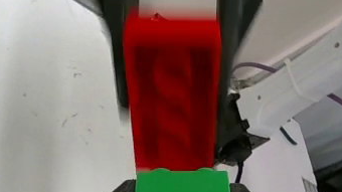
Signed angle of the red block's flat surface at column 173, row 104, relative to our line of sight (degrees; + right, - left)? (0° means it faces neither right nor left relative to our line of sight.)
-2
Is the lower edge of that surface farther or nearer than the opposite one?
Farther.
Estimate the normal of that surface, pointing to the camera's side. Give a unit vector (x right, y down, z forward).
[-0.04, 0.55, -0.83]
